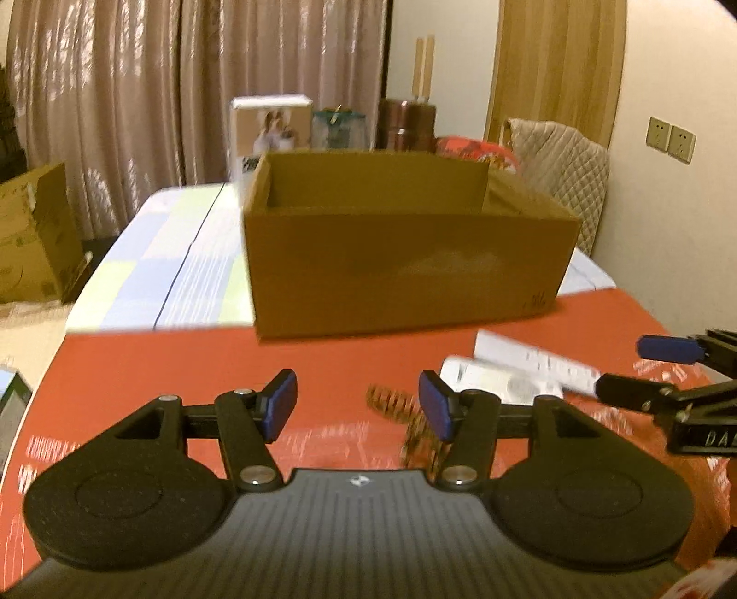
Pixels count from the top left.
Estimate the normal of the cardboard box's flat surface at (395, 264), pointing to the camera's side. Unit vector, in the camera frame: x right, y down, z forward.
[0.20, 0.61, -0.76]
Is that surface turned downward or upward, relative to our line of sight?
Down.
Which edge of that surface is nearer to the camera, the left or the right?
Left.
